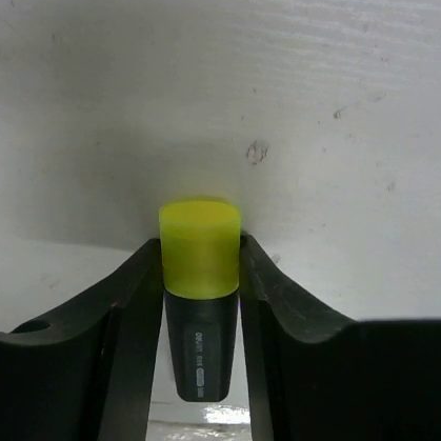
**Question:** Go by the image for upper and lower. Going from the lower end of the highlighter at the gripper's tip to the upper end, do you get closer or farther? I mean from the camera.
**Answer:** Closer

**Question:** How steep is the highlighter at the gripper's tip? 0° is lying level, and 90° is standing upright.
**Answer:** 10°

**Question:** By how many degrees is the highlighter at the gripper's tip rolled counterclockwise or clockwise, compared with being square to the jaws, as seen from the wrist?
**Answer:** Clockwise by 1°

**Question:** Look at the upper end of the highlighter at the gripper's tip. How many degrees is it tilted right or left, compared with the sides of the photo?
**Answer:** 0°

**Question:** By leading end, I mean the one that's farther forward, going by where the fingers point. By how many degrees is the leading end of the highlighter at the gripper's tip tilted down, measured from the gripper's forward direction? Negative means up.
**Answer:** -63

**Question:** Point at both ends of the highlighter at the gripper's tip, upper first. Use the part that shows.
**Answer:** x=200, y=198 and x=202, y=402

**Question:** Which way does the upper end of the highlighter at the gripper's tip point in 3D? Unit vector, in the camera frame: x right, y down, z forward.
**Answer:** (0.01, -0.89, -0.45)

